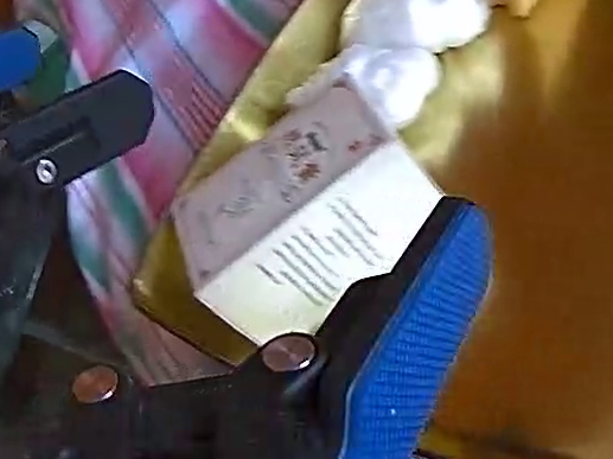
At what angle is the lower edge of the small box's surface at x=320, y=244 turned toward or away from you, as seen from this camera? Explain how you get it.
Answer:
Normal (right, down, forward): [0.32, 0.57, -0.76]
Result: Away by 38 degrees
